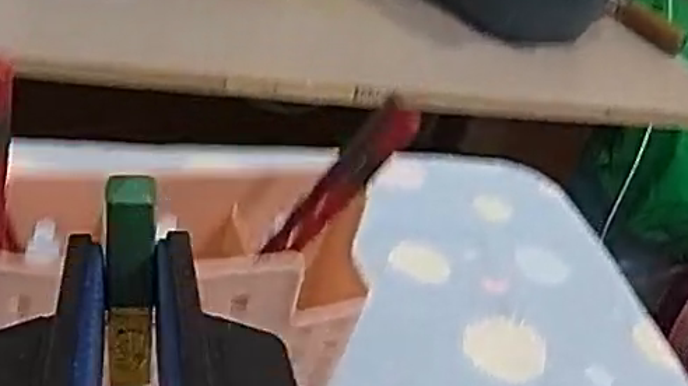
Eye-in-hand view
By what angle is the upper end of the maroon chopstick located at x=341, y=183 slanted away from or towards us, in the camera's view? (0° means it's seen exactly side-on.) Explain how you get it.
Ends: upper x=409, y=105; lower x=270, y=260
Axis, lower to upper (right, down, forward): (0.62, -0.69, -0.37)
Result: 22° towards us
